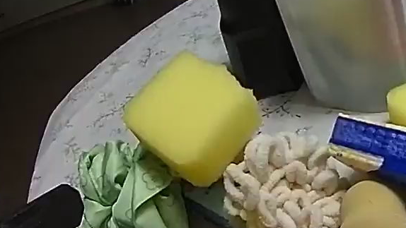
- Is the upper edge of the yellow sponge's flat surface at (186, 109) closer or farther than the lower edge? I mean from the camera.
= Farther.
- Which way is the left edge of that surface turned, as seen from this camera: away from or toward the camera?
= Away.
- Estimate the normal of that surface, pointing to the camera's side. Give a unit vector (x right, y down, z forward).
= [-0.34, -0.59, -0.73]
